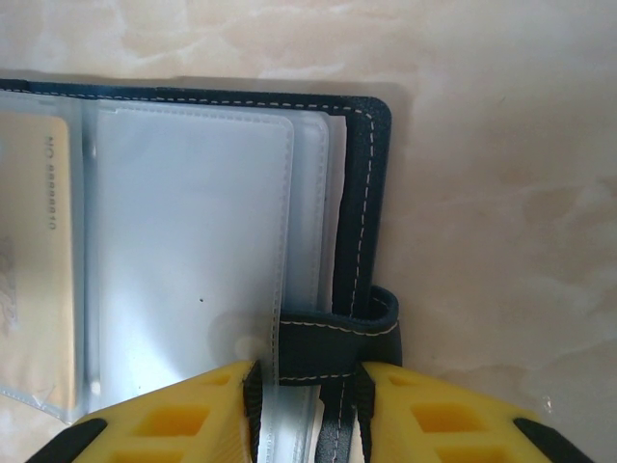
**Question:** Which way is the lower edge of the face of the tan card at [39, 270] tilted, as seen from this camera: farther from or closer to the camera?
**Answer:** Farther.

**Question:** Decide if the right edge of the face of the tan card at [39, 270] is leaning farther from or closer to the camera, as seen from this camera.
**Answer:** Closer.

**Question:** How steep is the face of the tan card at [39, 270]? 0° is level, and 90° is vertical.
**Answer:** 1°.

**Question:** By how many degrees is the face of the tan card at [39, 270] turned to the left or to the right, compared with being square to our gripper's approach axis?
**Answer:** 19° left.

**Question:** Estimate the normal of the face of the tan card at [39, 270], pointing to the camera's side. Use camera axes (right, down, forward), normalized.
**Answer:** [-0.30, 0.16, -0.94]

